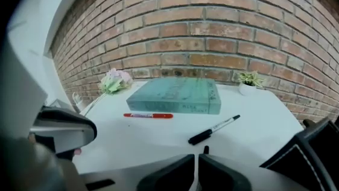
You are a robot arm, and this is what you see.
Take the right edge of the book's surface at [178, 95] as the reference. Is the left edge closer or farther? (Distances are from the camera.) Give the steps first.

Normal (right, down, forward): (-0.15, -0.86, -0.49)
Result: Farther

